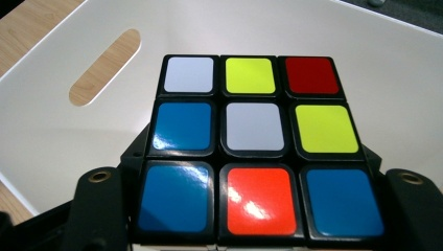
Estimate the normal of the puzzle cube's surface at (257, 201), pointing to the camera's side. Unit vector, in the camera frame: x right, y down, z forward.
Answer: [0.00, -0.50, -0.86]
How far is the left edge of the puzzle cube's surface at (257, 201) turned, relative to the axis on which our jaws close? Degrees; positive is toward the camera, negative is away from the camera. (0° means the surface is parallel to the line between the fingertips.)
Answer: -1
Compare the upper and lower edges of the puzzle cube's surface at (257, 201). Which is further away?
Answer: upper
